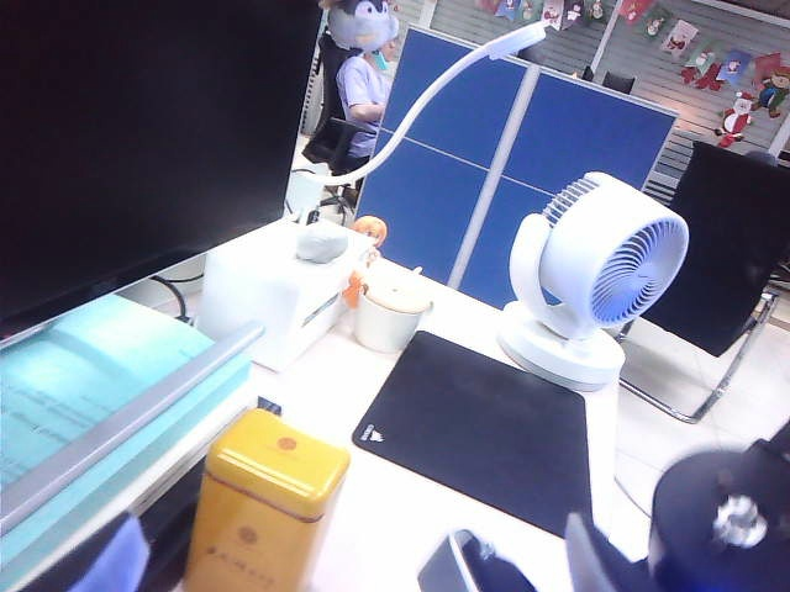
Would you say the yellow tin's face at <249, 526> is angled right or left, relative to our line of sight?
Left
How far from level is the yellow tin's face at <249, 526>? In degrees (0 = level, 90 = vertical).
88°
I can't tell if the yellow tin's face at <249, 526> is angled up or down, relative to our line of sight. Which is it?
Down
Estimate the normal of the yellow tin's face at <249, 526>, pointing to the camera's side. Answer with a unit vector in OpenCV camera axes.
x=-0.28, y=0.31, z=-0.91
